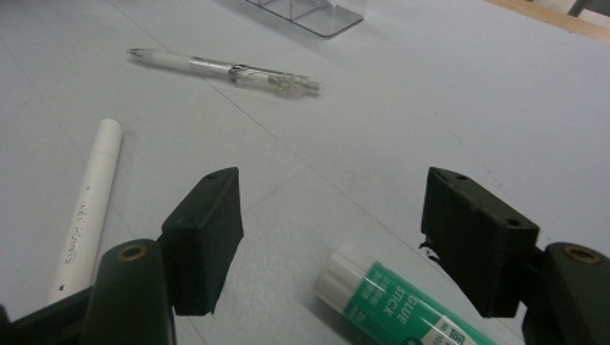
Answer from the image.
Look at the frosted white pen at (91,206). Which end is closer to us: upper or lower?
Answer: the lower end
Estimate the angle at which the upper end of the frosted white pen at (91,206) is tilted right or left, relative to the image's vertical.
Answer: right by 14°
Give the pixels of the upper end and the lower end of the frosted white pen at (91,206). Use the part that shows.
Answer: (113,119) and (67,302)
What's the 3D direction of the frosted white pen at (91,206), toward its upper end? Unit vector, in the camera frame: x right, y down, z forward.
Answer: [-0.20, -0.77, 0.60]
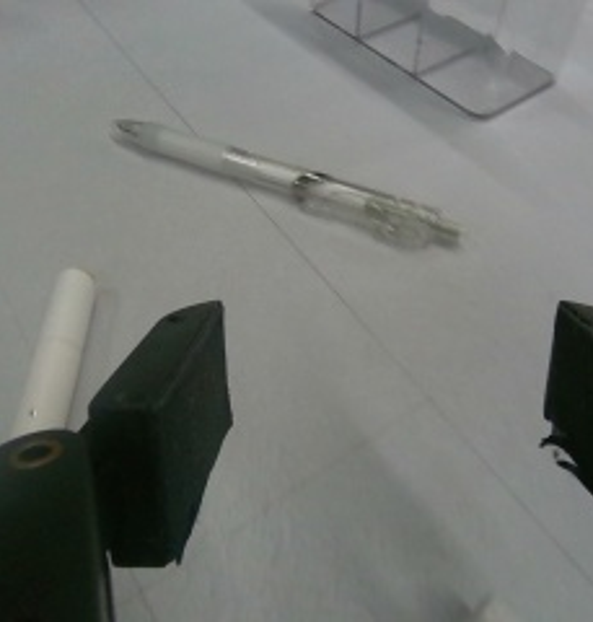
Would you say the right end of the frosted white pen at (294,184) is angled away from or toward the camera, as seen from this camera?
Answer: toward the camera
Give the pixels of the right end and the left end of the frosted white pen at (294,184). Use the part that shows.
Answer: (457,240) and (117,123)
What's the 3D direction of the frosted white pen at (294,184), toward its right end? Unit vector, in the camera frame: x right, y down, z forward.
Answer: [0.90, 0.36, -0.27]
